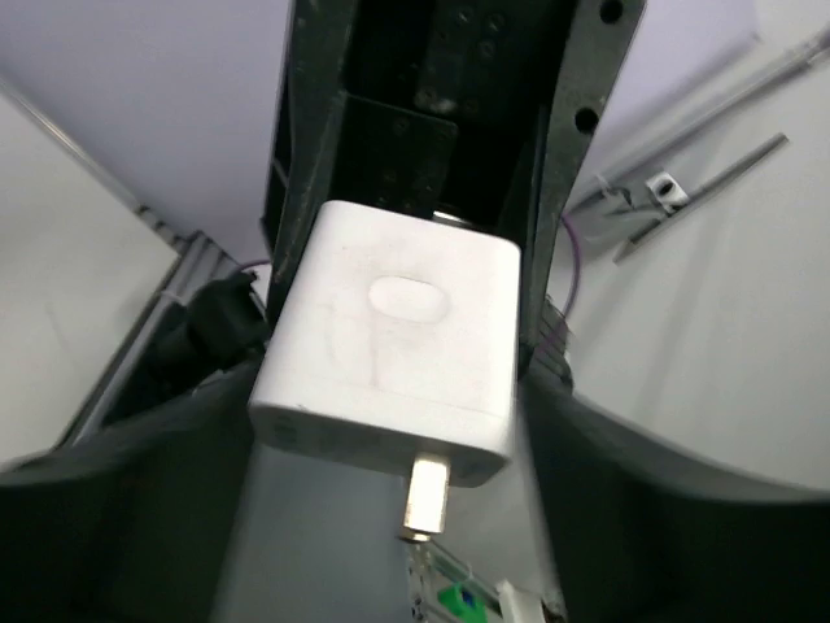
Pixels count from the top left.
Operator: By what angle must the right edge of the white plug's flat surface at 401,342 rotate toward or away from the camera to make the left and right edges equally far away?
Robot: Turn it 10° toward the camera.
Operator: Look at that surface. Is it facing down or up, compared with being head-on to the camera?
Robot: Up.
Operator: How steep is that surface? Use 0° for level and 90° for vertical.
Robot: 52°.
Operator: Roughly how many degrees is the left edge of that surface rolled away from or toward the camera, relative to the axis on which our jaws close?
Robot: 10° toward.
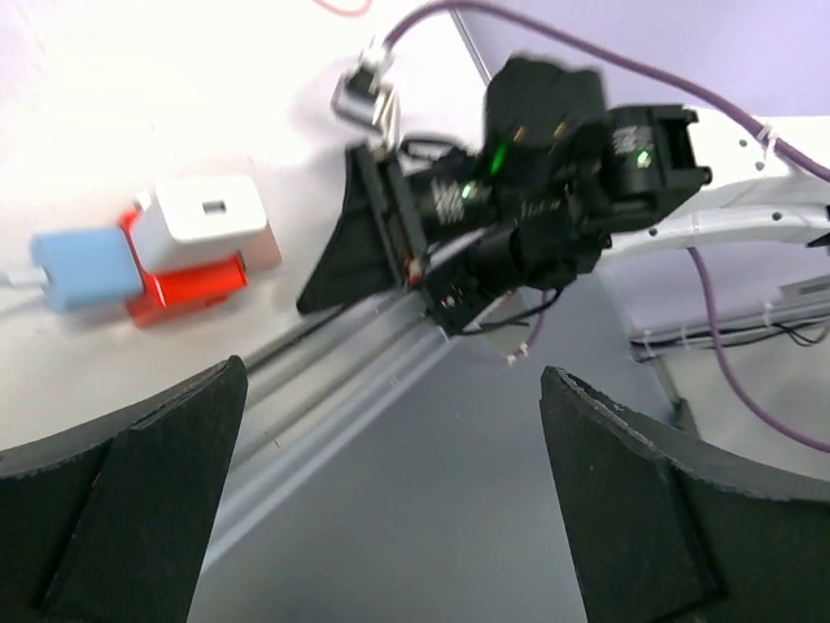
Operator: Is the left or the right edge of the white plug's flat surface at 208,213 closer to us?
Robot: Left.
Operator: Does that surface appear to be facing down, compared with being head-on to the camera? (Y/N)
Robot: N
